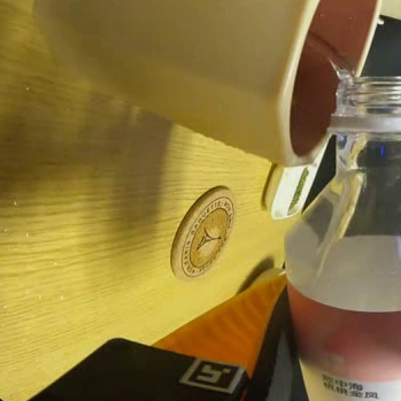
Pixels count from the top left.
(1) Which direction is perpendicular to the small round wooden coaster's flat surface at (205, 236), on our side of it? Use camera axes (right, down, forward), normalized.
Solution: (0.81, 0.31, -0.50)
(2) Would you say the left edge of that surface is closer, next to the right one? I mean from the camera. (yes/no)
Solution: yes
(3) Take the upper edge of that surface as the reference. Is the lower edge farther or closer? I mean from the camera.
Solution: farther
